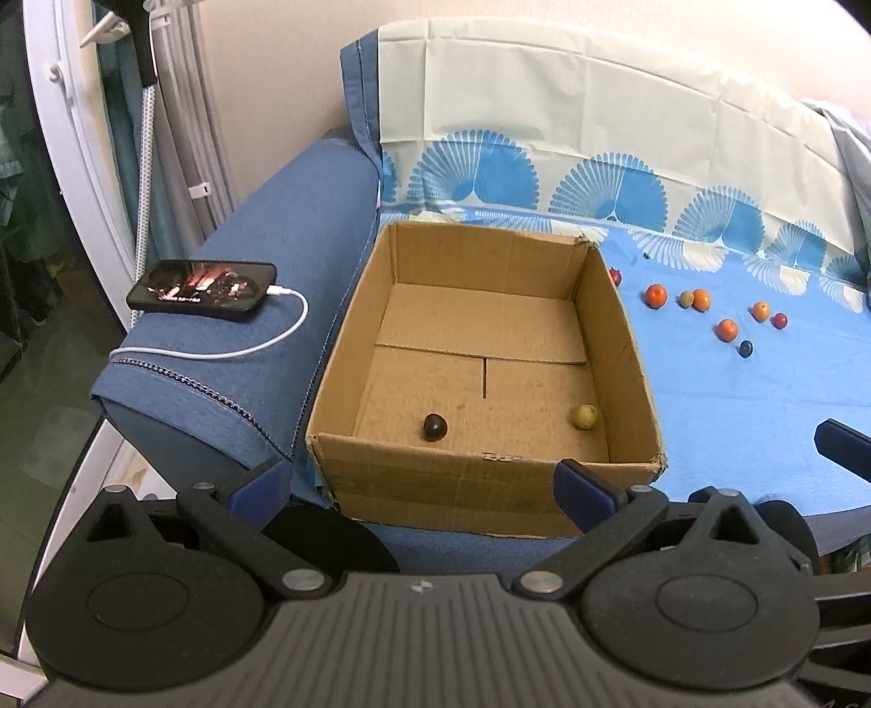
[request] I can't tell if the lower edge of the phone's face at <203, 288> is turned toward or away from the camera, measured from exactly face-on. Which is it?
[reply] Toward
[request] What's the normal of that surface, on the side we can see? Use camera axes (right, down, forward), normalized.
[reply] x=0.10, y=-0.68, z=-0.72
